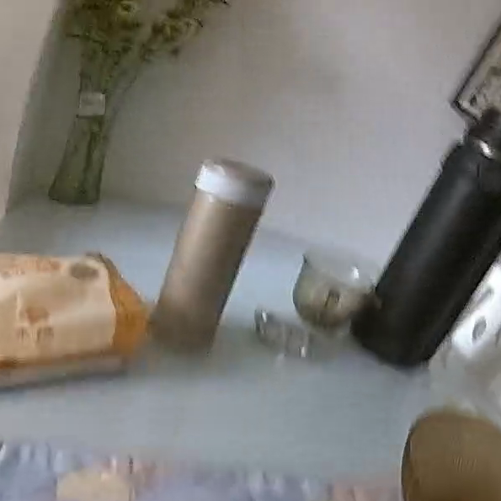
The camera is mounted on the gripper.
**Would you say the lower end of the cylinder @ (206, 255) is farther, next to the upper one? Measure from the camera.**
yes

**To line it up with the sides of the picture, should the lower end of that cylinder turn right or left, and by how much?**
turn it 20° right

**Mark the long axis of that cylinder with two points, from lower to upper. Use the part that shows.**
(174, 349) and (242, 163)

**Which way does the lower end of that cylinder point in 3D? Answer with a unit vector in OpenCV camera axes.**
[-0.34, 0.89, 0.30]

